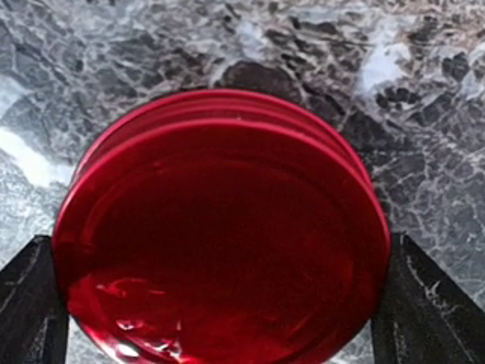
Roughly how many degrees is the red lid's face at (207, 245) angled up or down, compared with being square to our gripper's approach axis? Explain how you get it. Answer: Normal (right, down, forward): (0.04, 0.41, -0.91)
Fingers: (-0.04, -0.71, 0.70)
Result: 21 deg up
